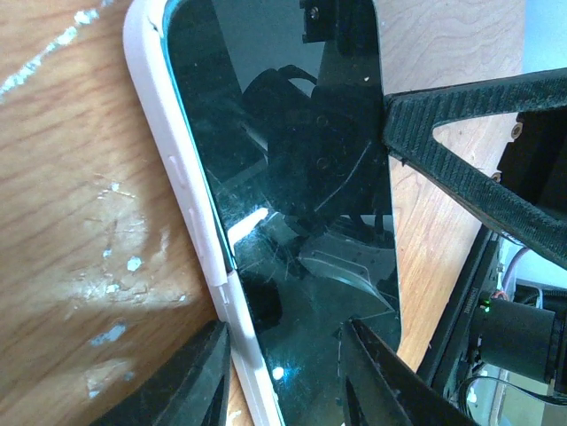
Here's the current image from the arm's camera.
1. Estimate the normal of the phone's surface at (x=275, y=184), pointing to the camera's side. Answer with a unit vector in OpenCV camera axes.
[0.67, 0.15, -0.73]
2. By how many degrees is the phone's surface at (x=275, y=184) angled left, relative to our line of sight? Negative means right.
-41
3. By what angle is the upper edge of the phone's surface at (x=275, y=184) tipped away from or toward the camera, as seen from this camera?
7° toward.
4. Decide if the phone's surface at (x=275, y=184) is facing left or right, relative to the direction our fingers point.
Right.
